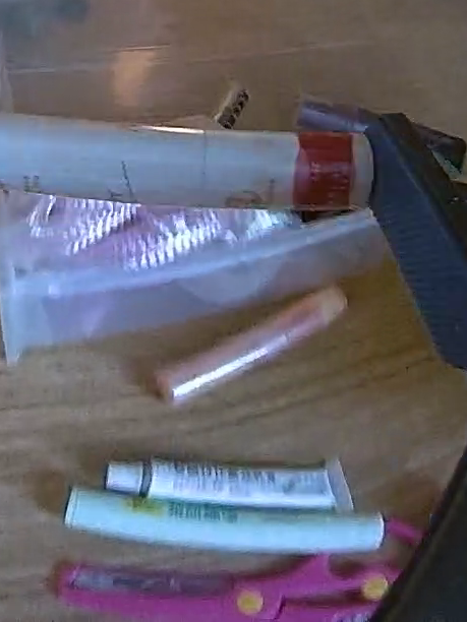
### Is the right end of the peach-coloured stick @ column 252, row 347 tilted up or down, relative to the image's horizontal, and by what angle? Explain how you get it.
Ends: right column 344, row 294; left column 157, row 394
Result: 28° up

